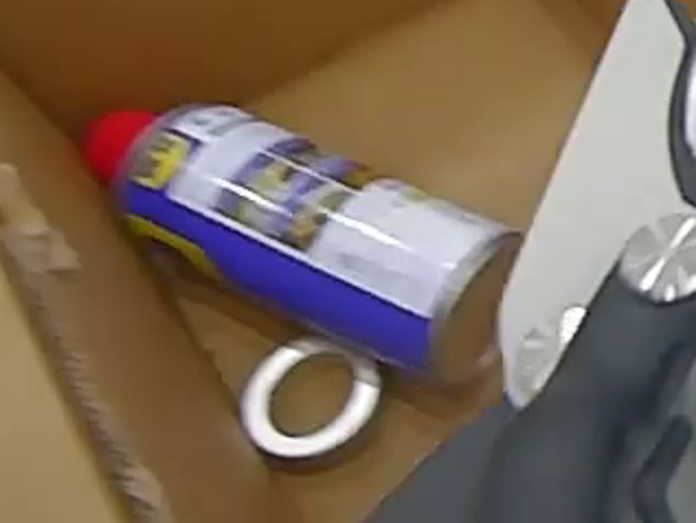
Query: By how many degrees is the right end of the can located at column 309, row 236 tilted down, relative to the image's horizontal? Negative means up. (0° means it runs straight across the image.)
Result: 27
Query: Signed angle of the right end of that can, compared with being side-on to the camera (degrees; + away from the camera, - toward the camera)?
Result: -36
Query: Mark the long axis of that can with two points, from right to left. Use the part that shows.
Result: column 504, row 332 and column 92, row 126
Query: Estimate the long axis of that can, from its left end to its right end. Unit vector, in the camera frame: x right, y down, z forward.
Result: [0.73, 0.43, -0.54]
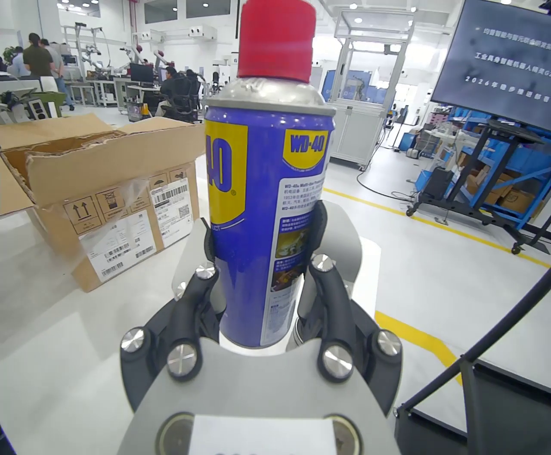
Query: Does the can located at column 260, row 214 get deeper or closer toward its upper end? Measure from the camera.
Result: closer
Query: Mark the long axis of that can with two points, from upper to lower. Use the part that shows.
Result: column 260, row 77 and column 259, row 348
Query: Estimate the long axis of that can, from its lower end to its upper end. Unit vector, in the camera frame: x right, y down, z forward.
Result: [0.04, -0.89, -0.46]
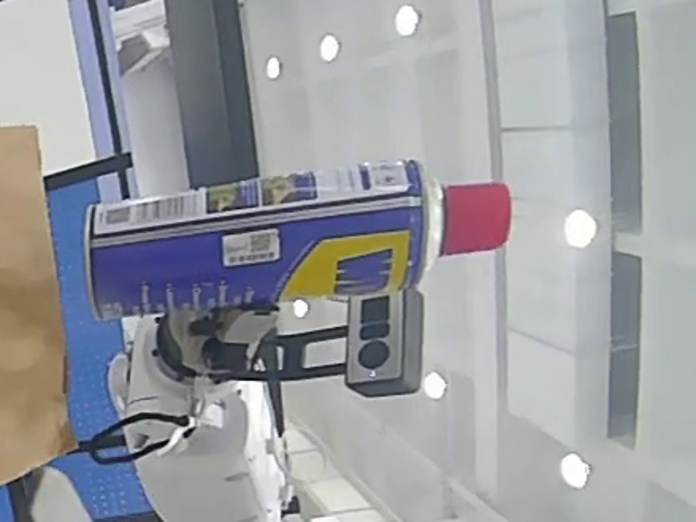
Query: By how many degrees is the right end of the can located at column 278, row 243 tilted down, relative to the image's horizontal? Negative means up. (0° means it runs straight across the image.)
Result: -8
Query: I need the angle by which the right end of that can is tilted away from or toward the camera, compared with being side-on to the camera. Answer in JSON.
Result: {"direction": "away", "degrees": 4}
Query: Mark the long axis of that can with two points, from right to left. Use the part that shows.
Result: column 509, row 210 and column 86, row 273
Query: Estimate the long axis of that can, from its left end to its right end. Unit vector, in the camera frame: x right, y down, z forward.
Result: [0.99, -0.09, 0.13]
